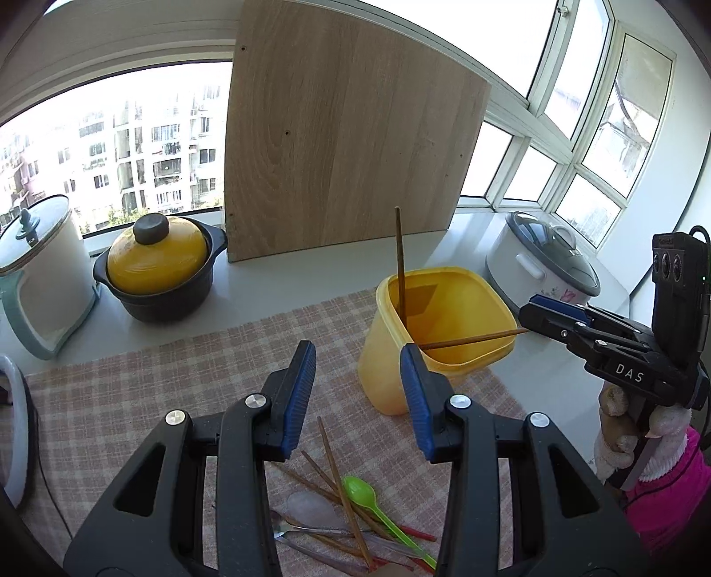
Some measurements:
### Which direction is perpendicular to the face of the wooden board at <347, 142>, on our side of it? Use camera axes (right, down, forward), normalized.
x=0.54, y=0.59, z=-0.60

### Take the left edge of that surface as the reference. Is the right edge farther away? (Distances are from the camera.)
Yes.

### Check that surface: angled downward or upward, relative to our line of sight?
Down.

